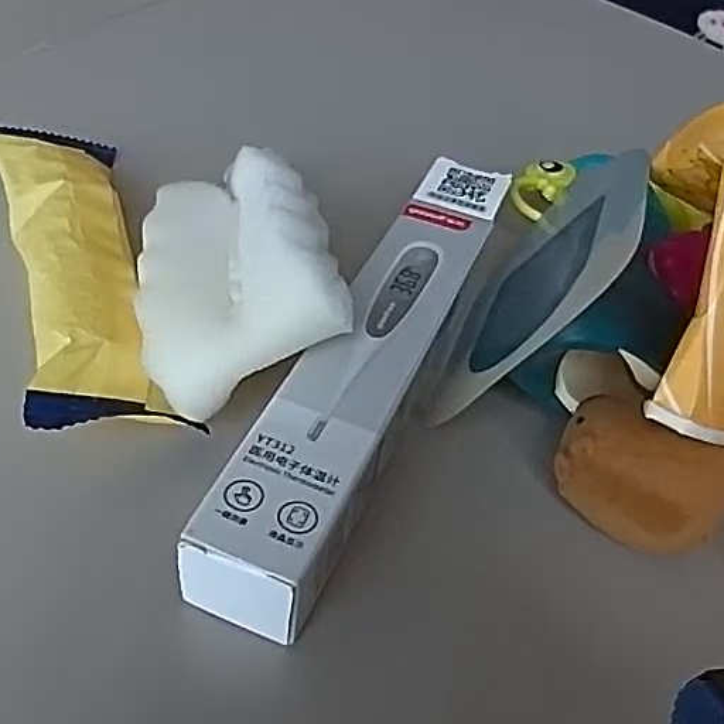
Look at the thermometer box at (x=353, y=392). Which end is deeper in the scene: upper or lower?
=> upper
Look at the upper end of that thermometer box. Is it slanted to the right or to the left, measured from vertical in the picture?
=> right
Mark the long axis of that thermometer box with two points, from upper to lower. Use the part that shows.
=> (x=484, y=163) and (x=222, y=622)
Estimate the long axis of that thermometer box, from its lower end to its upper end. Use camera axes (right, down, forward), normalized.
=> [0.36, -0.62, 0.70]
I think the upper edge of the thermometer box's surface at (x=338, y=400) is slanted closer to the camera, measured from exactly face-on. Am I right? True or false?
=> false
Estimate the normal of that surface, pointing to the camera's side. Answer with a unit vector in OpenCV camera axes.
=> [0.12, -0.72, -0.69]
